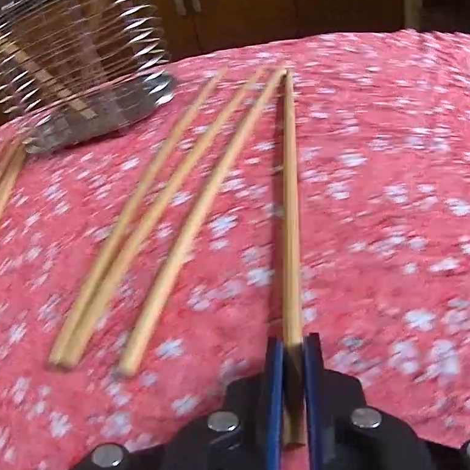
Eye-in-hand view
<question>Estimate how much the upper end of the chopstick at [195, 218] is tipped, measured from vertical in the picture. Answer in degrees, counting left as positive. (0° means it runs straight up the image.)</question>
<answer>-27</answer>
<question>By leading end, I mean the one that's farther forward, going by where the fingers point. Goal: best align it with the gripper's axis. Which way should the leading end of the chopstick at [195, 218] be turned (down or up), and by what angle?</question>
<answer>turn it down by 38 degrees</answer>
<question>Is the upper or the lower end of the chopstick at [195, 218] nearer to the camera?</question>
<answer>the lower end</answer>
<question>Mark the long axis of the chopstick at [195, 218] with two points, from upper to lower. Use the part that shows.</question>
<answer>[281, 67] and [124, 374]</answer>
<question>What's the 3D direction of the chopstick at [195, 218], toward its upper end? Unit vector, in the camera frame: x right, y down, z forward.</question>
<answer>(0.31, -0.75, 0.59)</answer>
